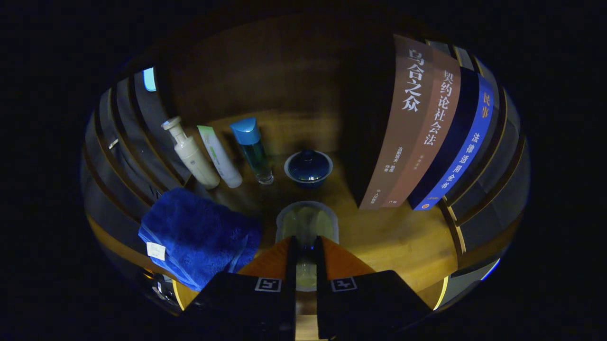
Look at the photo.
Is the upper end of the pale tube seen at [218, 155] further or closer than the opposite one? Closer
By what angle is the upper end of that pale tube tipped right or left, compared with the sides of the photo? 29 deg left
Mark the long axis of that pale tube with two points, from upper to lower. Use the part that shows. [202, 123] and [237, 186]
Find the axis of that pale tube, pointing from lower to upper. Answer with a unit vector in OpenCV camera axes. [-0.19, -0.79, -0.58]
